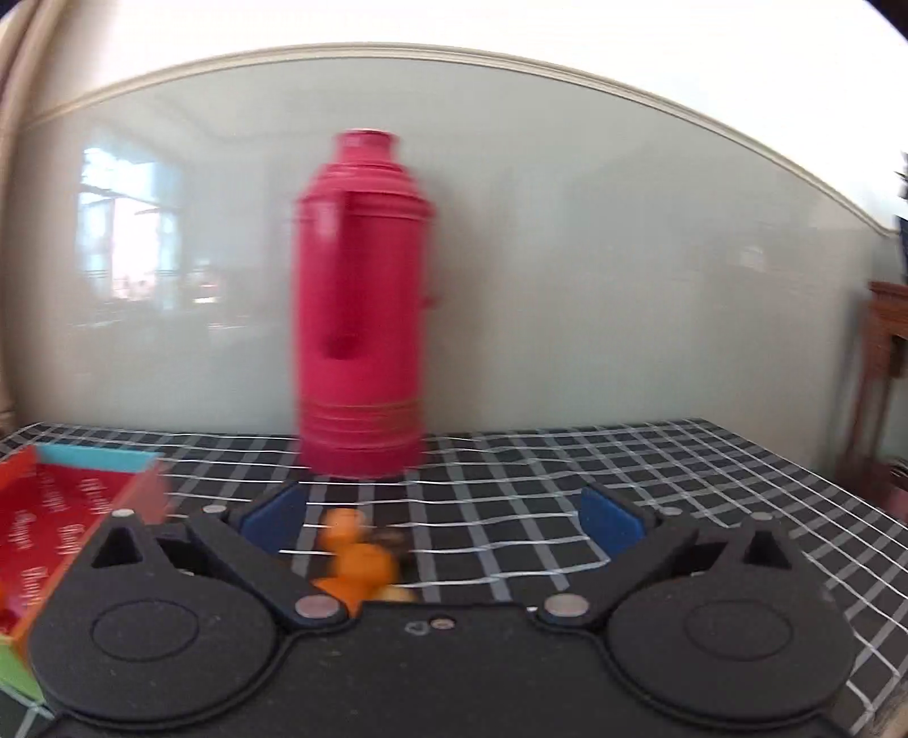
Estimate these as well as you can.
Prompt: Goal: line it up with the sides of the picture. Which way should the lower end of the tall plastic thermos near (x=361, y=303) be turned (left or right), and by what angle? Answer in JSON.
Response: {"turn": "right", "degrees": 1}

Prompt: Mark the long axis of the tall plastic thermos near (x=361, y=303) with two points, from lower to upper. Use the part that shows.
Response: (x=364, y=479) and (x=369, y=129)

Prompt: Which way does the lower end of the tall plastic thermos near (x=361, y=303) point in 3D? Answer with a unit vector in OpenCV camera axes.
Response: (-0.05, 0.97, 0.22)

